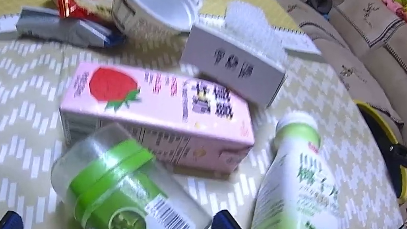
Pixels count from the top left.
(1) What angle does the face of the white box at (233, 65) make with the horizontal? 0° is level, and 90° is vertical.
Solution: 69°.
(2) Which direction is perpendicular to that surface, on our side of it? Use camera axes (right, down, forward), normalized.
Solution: x=-0.26, y=0.31, z=-0.92
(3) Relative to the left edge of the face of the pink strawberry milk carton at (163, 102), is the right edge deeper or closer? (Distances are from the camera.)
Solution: Deeper.
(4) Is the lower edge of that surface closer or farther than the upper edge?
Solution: Closer.
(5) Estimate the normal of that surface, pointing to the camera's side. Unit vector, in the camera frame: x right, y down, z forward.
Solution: x=0.34, y=-0.62, z=-0.70
